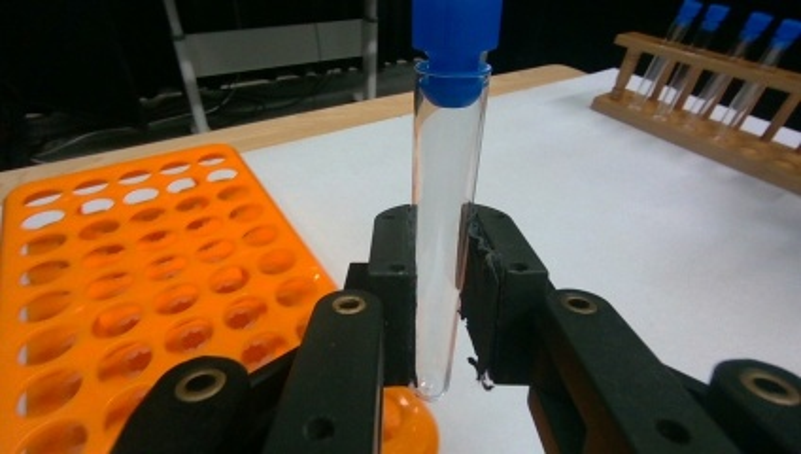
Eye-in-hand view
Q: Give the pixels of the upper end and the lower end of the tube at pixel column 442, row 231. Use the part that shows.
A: column 452, row 62 and column 431, row 400
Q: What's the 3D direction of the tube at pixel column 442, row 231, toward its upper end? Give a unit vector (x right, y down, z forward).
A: [-0.01, -0.84, -0.55]
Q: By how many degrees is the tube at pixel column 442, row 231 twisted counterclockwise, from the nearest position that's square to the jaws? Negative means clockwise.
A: 0
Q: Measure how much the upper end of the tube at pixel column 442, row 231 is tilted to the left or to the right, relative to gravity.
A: left by 5°
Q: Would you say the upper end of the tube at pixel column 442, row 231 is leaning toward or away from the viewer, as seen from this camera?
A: toward
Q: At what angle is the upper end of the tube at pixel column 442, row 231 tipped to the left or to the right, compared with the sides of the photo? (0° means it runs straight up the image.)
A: right by 3°
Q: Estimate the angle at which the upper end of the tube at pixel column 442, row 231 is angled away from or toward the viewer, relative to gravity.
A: away by 5°
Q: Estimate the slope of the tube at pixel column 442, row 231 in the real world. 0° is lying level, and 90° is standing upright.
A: 83°
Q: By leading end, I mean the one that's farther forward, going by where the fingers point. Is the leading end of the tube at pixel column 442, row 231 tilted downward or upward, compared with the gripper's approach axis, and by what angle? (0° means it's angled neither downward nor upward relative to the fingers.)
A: down by 74°
